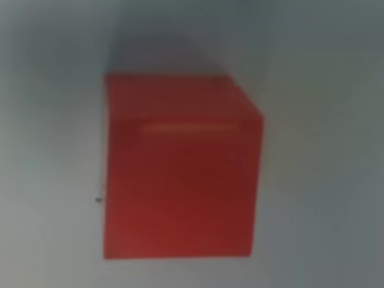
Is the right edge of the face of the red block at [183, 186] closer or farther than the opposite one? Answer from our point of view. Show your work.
Normal (right, down, forward): x=0.20, y=0.33, z=-0.92
Result: farther

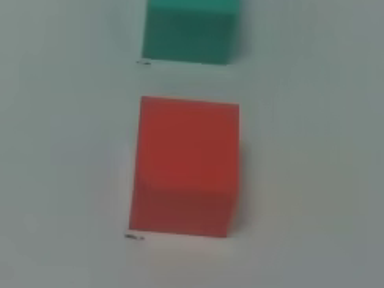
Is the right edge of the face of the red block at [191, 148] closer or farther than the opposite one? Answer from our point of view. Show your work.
Normal (right, down, forward): x=0.15, y=-0.52, z=-0.84
Result: farther

